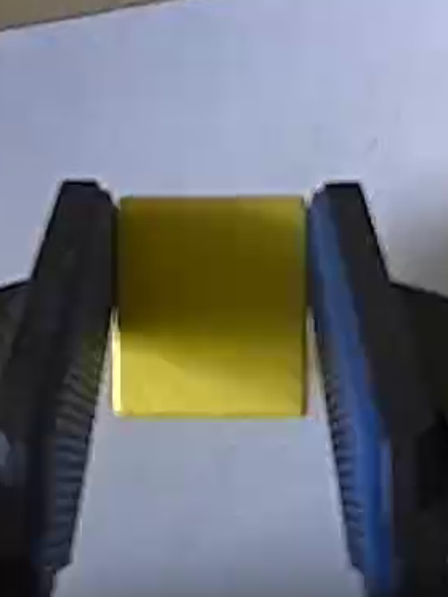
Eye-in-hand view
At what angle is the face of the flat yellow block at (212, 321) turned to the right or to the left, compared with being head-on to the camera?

Right by 2°

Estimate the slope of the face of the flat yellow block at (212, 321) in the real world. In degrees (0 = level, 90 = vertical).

57°

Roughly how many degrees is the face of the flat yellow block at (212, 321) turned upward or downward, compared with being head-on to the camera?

Down by 28°

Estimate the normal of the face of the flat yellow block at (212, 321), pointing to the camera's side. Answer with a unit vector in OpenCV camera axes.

x=0.04, y=0.45, z=-0.89

